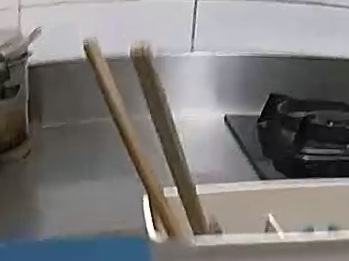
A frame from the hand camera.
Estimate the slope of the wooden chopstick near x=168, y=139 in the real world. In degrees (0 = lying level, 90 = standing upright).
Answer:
66 degrees
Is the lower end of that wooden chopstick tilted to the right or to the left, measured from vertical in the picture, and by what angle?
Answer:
18 degrees right
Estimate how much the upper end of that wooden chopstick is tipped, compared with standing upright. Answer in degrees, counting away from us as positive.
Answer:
-20
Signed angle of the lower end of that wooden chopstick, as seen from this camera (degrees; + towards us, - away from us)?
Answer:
-37
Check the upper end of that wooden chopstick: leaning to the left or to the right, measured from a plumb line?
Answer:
left
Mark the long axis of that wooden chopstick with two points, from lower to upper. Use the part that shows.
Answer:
x=201, y=235 and x=138, y=42
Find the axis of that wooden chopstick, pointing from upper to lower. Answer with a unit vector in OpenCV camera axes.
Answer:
x=0.26, y=0.77, z=0.58
